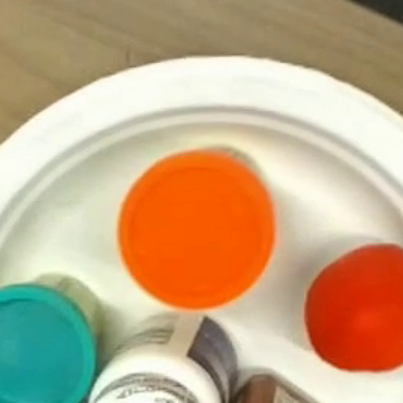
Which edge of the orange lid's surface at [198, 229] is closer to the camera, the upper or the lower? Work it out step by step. Normal (right, down, forward): [-0.19, 0.22, -0.96]
Result: The upper edge.
